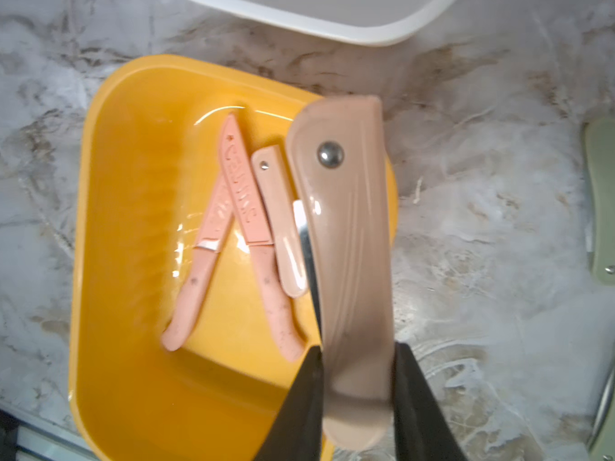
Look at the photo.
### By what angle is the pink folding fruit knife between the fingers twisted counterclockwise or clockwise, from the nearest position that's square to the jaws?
6 deg counterclockwise

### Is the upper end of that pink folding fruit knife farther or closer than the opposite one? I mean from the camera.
closer

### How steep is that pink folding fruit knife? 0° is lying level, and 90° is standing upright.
4 deg

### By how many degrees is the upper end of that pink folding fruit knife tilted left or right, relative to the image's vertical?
6 deg left

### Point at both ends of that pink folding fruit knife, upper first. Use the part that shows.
(333, 97) and (368, 449)

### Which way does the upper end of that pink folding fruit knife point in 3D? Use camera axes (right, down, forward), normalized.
[-0.14, -0.93, -0.35]

